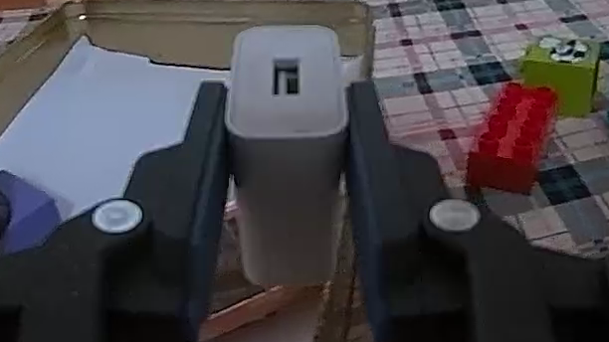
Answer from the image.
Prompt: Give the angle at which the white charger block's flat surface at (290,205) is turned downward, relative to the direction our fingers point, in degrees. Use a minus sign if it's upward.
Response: 12

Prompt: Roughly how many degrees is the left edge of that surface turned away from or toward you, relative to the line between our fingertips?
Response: Toward me by 1 degree.

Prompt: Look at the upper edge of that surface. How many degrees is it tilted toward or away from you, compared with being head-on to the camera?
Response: Toward me by 52 degrees.

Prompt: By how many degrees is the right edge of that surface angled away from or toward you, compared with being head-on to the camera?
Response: Away from me by 4 degrees.

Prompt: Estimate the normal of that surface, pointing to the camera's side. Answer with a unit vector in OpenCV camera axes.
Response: [0.06, 0.75, -0.66]

